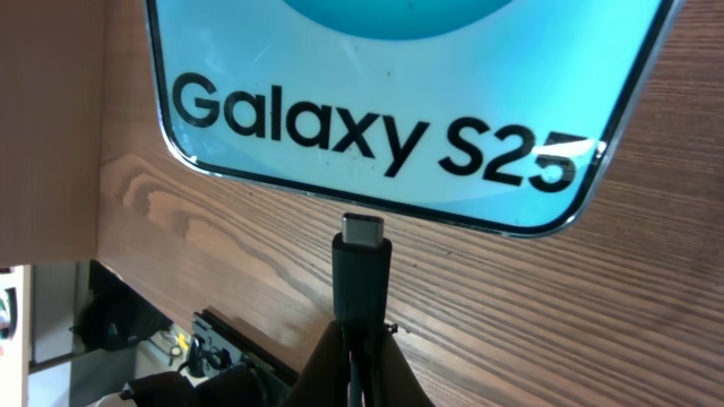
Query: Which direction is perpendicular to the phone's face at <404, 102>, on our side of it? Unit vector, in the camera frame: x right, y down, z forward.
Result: x=-0.21, y=0.37, z=-0.91
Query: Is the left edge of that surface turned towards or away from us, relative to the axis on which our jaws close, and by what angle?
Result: 12° away from us
